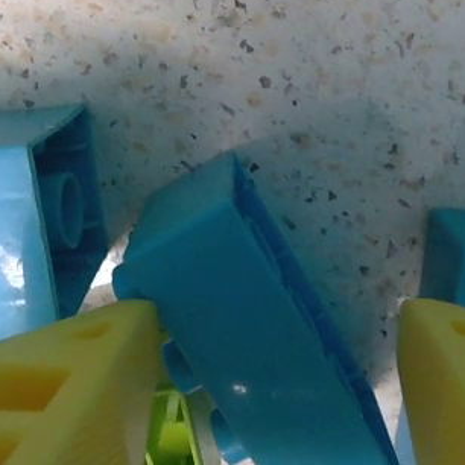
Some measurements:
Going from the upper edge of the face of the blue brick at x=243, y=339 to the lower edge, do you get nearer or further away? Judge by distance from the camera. Further away.
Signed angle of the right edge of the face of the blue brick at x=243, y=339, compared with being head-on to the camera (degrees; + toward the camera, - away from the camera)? 2
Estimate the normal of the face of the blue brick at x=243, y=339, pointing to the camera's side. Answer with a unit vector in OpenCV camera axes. [-0.06, 0.41, -0.91]
